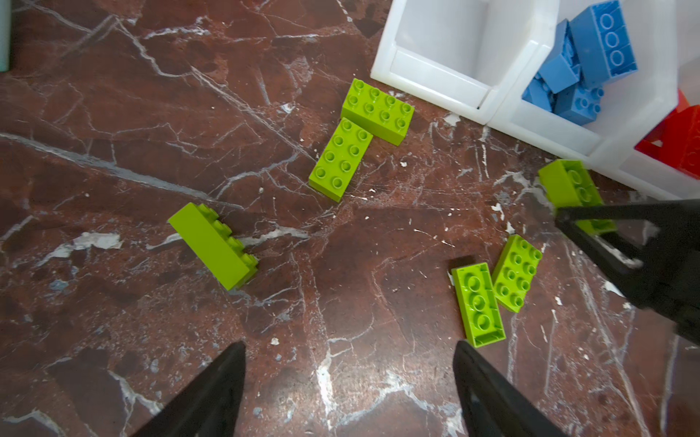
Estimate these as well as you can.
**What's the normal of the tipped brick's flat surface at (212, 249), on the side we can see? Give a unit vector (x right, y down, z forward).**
(0.16, -0.18, -0.97)

